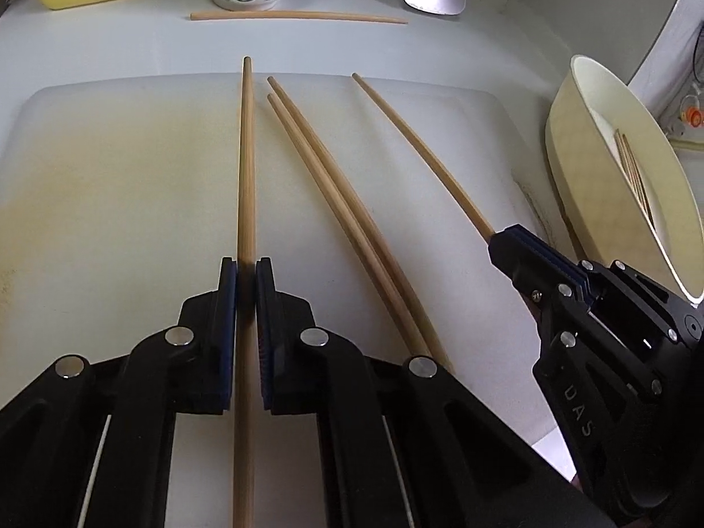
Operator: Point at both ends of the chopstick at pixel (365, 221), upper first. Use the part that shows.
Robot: (269, 77) and (447, 370)
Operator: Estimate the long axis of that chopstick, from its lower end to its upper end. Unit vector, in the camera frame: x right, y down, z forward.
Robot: (-0.49, -0.86, 0.16)
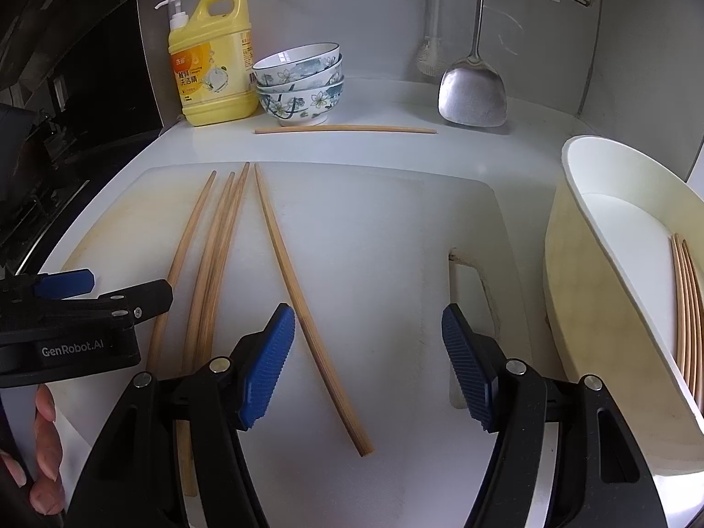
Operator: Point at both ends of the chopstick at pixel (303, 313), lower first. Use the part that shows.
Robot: (368, 454) and (255, 164)
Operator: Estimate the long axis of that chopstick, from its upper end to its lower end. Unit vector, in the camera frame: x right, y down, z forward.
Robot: (0.40, 0.71, -0.58)
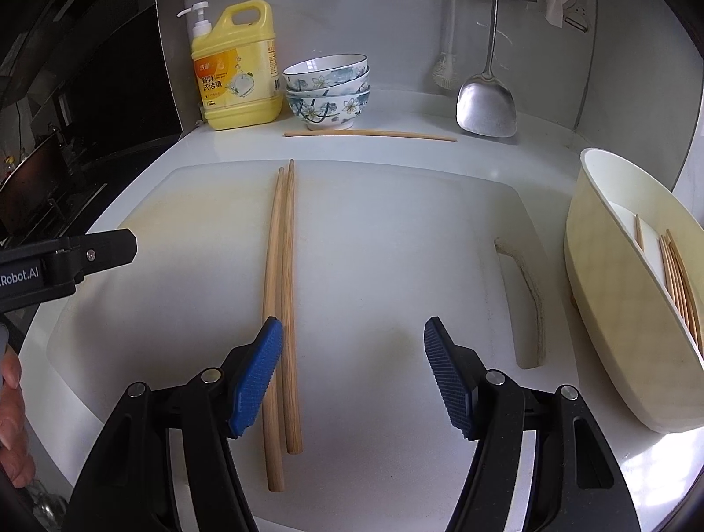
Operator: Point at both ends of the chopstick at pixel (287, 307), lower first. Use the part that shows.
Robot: (296, 453) and (292, 159)
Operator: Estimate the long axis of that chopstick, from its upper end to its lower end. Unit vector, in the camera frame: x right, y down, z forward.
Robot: (0.14, 0.75, -0.64)
